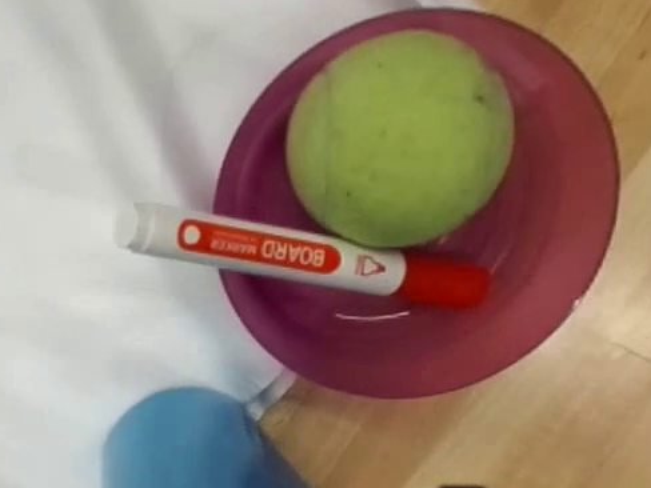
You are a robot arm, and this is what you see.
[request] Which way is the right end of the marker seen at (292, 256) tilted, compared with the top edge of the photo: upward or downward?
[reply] Down
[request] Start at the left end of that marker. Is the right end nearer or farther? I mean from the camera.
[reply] Farther
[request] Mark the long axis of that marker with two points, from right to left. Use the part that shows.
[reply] (485, 295) and (116, 222)
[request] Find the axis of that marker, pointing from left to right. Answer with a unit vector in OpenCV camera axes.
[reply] (0.78, 0.19, 0.60)
